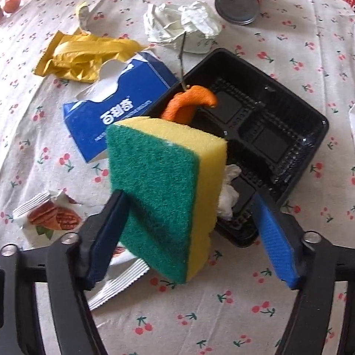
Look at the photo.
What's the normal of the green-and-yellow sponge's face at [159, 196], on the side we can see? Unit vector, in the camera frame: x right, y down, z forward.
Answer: (-0.55, 0.36, -0.75)
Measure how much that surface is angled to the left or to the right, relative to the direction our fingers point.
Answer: Left by 30°.
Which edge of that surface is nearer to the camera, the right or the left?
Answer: Right.
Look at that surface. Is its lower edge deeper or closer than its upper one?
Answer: Deeper.
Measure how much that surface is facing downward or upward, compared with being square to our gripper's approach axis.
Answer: 0°.
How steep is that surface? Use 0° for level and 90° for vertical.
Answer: 47°.
